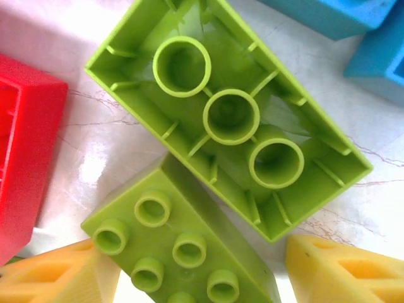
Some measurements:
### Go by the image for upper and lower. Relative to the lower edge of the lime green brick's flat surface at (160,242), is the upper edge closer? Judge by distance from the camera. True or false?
true

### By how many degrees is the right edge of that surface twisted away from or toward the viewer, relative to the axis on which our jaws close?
toward by 4°

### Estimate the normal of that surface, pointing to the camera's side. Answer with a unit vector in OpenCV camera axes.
x=-0.07, y=0.28, z=-0.96

